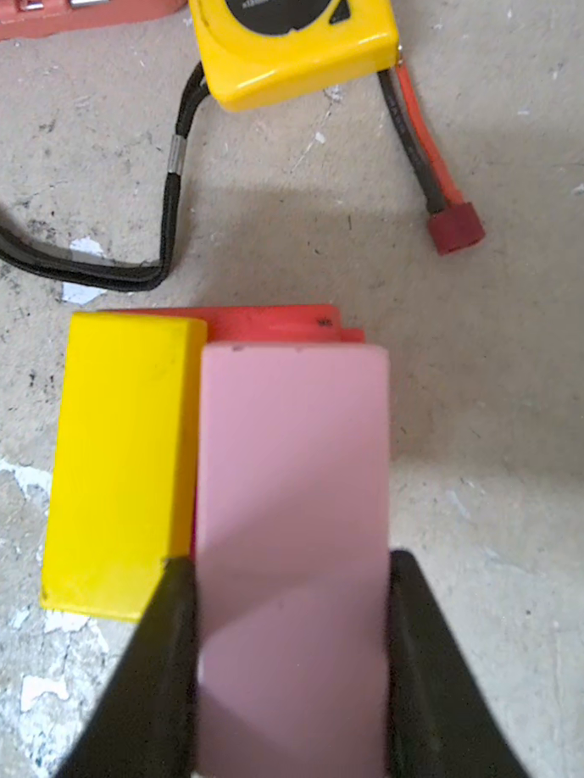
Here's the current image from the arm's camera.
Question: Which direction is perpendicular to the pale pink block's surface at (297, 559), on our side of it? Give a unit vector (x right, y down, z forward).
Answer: [0.03, 0.03, -1.00]

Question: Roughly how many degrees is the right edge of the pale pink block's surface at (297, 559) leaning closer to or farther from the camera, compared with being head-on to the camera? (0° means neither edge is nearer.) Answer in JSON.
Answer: {"direction": "farther", "degrees": 2}

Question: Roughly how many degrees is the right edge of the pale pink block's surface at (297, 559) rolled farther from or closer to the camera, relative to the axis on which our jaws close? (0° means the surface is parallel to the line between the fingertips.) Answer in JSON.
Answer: {"direction": "none", "degrees": 0}

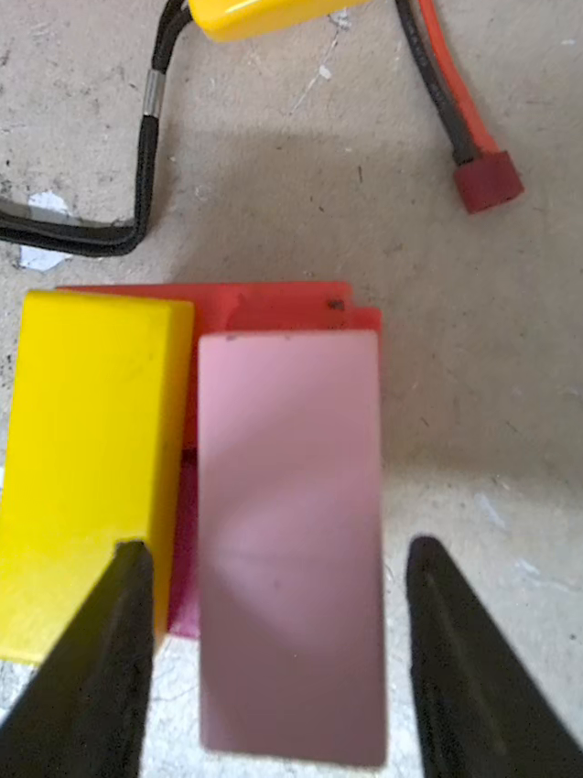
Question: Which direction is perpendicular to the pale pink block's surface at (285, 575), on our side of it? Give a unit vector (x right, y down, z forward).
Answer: [-0.08, 0.16, -0.98]

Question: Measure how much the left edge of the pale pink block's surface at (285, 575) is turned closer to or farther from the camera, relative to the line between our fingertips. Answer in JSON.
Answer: {"direction": "farther", "degrees": 6}

